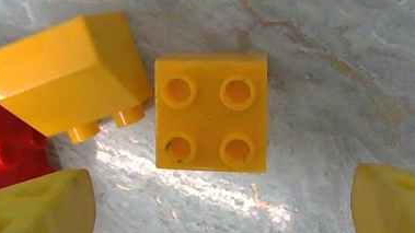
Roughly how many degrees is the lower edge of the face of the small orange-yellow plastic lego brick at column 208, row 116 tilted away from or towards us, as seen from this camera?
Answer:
12 degrees away
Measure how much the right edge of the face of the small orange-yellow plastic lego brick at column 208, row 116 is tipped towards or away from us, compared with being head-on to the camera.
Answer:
6 degrees towards
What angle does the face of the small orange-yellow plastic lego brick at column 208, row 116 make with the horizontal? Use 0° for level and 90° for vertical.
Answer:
4 degrees
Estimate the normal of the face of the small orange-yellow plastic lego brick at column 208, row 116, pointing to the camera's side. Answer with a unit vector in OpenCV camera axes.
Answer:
[-0.11, 0.20, -0.97]
